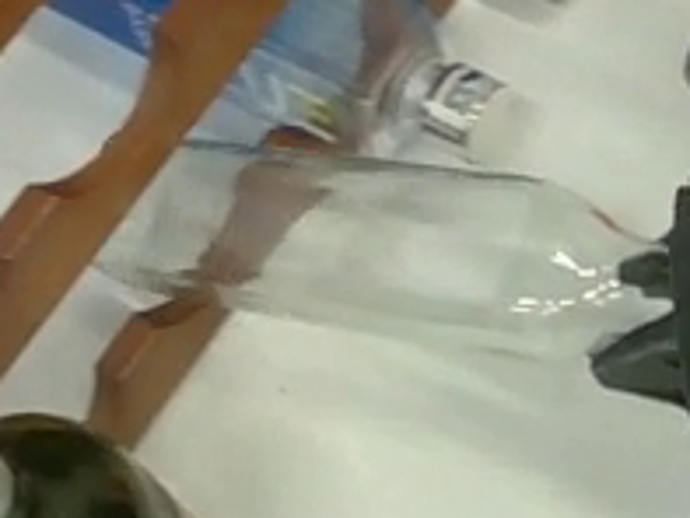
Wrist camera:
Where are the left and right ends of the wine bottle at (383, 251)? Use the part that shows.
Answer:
(108, 204) and (668, 299)
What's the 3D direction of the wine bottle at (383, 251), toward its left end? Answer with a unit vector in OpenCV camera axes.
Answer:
[-0.81, -0.14, 0.58]
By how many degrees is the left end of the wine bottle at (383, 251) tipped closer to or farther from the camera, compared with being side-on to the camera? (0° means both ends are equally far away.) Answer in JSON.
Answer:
{"direction": "farther", "degrees": 35}
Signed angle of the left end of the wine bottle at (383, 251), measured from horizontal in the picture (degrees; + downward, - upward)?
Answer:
-10
